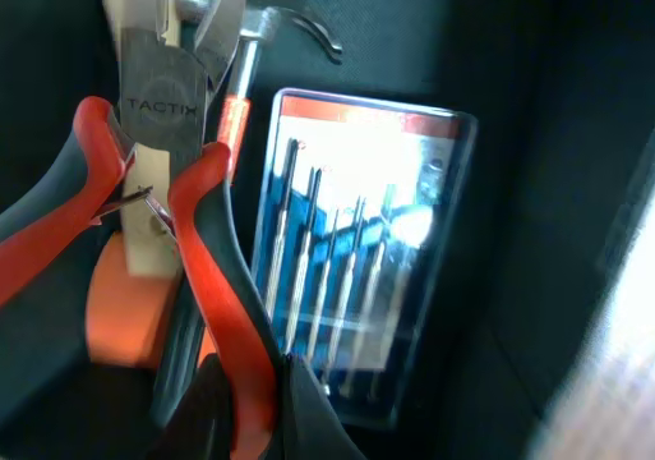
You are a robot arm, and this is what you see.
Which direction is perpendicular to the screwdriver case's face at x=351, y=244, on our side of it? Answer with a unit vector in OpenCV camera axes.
x=0.04, y=0.22, z=-0.98
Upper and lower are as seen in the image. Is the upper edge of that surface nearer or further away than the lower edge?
Nearer
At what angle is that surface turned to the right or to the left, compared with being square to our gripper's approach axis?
7° to the left
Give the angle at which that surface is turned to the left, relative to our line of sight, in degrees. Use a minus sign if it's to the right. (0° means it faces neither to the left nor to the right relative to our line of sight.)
-5
